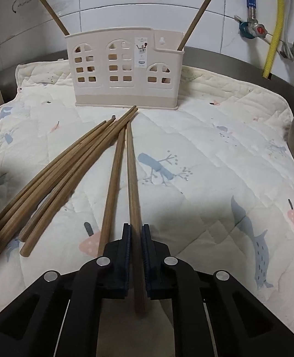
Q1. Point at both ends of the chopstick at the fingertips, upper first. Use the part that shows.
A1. (129, 122) and (140, 314)

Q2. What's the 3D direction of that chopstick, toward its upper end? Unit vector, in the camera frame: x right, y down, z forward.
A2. x=-0.10, y=-0.74, z=0.66

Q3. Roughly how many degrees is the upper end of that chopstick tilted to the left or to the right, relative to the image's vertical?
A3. 4 deg to the left.

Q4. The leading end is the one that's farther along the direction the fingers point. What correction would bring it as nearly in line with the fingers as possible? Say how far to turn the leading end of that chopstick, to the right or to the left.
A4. Turn it 4 deg to the right.

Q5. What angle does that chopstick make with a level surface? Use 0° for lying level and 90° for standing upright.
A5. 0 deg.

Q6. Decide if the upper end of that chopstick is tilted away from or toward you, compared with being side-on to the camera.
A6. Away from me.

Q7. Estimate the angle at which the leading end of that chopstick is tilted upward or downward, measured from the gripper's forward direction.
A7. 36 deg upward.

